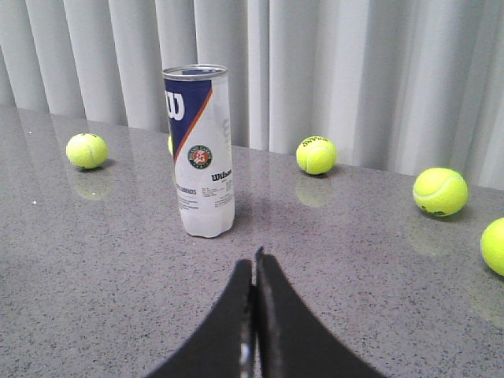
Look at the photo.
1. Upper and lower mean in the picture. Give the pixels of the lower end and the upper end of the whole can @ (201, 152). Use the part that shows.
(206, 237) and (195, 64)
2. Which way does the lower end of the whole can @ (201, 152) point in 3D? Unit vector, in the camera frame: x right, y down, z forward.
(0.00, 0.88, 0.47)
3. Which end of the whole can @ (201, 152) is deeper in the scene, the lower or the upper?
the lower end
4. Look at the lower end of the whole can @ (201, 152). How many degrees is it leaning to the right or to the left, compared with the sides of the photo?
4° to the right
